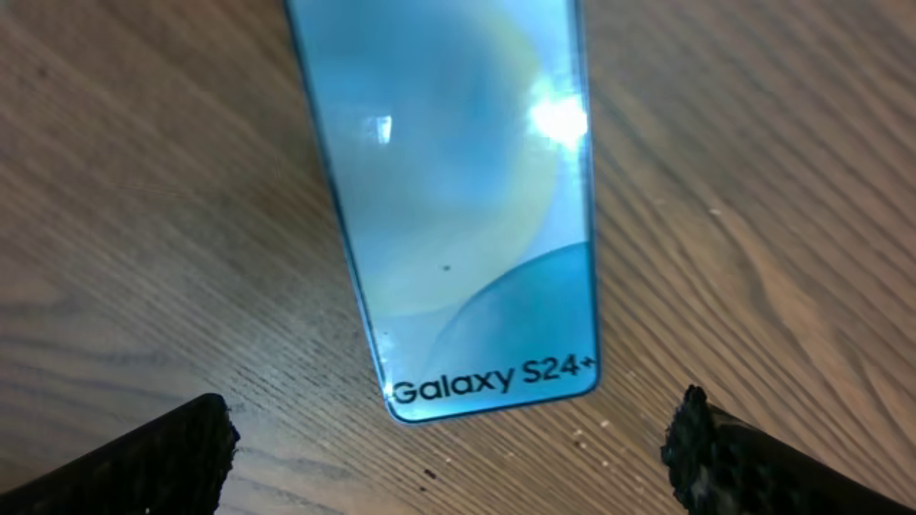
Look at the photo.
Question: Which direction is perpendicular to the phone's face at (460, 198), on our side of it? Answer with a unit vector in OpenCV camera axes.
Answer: x=0.06, y=0.32, z=-0.94

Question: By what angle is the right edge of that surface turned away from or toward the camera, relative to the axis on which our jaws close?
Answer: 4° away.

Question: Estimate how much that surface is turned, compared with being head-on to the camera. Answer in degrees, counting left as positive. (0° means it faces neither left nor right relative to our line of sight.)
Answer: -4

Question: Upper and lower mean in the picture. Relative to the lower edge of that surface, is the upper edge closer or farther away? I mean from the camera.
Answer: Closer.

